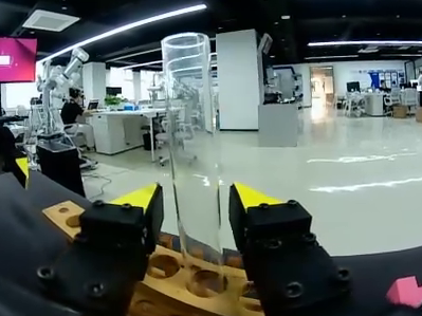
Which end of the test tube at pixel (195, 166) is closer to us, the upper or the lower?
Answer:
Upper
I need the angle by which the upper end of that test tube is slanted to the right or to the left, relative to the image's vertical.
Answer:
Left by 4 degrees
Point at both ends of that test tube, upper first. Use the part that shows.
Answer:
(186, 33) and (206, 296)
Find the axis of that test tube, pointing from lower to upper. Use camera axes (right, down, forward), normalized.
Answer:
(-0.06, -0.98, -0.20)
